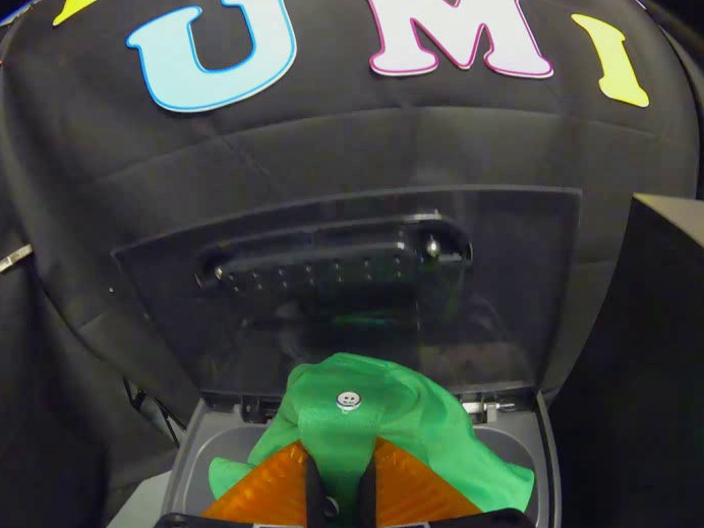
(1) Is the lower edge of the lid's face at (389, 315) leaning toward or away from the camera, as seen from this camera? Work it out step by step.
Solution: Normal (right, down, forward): (-0.10, 0.44, -0.89)
Result: Away
